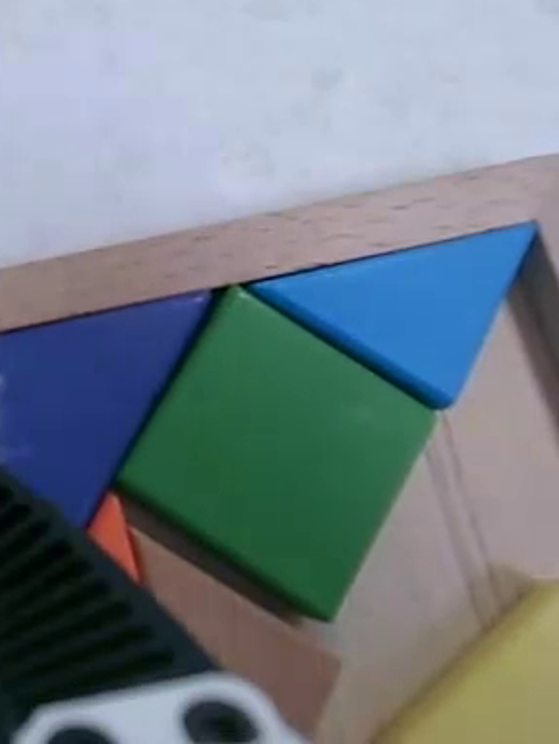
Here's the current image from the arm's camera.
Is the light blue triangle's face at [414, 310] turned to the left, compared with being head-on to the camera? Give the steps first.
Normal (right, down, forward): x=0.42, y=-0.17, z=-0.89
Result: No.
